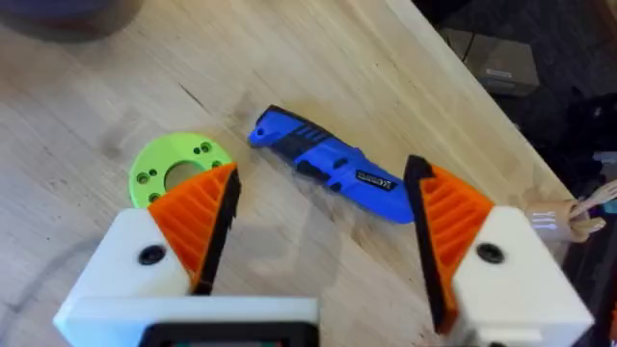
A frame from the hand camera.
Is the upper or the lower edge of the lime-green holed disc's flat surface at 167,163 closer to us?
lower
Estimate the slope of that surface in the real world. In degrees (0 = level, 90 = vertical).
2 degrees
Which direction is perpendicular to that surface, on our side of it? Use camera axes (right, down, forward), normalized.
(0.41, -0.20, -0.89)
